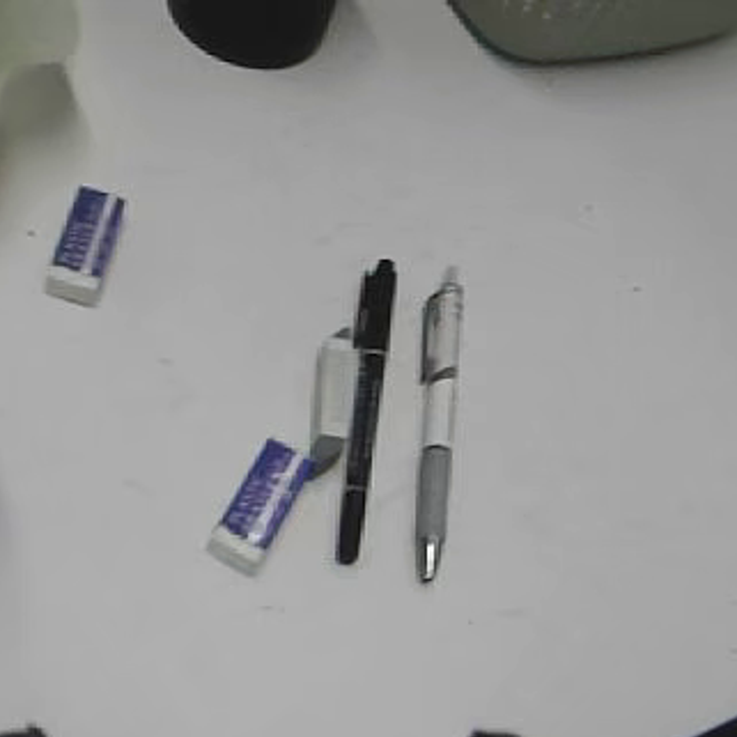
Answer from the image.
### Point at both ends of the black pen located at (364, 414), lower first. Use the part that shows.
(348, 564) and (381, 259)

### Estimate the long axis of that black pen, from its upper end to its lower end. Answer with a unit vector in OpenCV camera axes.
[-0.08, 0.81, -0.58]

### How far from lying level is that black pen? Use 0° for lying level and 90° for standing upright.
1°

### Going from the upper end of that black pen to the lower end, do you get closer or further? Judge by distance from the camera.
closer

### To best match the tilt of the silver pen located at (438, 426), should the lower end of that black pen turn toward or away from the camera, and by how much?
0°

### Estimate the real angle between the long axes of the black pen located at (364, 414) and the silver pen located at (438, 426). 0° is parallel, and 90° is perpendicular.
1°

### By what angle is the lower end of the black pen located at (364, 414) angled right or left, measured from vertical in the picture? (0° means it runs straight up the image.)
6° left

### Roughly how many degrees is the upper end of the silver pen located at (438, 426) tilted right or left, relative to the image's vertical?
3° right

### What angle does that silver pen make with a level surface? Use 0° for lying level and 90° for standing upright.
1°

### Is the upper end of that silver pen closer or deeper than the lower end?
deeper

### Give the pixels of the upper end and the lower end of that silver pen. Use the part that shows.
(447, 267) and (429, 582)

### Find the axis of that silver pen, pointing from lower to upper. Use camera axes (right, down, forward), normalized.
[0.07, -0.81, 0.58]

